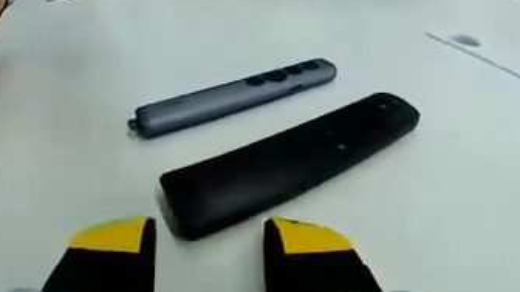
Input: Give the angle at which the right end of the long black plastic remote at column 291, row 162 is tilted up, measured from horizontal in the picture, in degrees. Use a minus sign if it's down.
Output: 24
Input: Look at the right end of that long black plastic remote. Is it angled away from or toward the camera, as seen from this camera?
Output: Away from the camera.
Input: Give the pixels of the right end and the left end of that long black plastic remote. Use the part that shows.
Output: column 412, row 99 and column 164, row 212
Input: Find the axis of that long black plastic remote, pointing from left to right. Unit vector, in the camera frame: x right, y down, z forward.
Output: (0.85, -0.33, 0.40)
